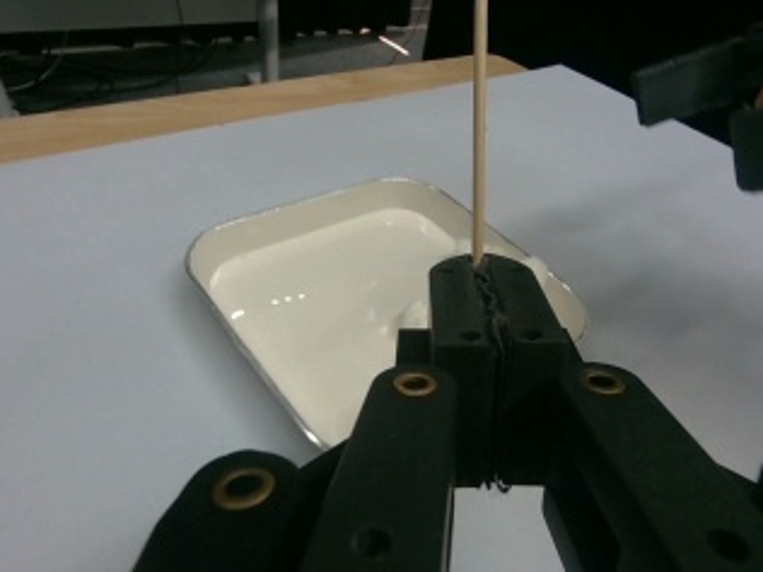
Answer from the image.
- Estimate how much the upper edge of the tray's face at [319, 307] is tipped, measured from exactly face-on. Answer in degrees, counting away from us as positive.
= 45
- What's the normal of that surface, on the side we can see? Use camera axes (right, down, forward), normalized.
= [0.11, -0.73, -0.68]
